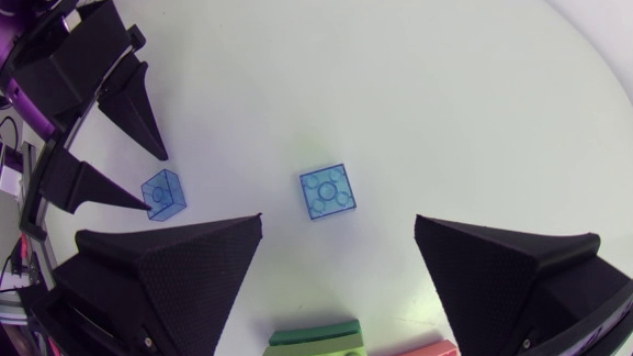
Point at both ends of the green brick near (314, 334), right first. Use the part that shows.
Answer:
(359, 325) and (268, 339)
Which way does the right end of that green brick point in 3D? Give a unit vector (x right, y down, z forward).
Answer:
(0.98, -0.20, -0.02)
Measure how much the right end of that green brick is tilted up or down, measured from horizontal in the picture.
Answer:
8 degrees up
